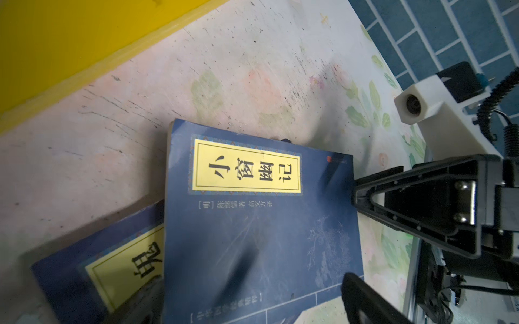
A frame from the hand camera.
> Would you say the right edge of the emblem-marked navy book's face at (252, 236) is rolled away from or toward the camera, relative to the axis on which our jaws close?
Away
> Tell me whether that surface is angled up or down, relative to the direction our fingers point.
Up
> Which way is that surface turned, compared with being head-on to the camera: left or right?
Right
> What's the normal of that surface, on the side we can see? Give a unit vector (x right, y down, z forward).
x=0.55, y=-0.18, z=-0.81
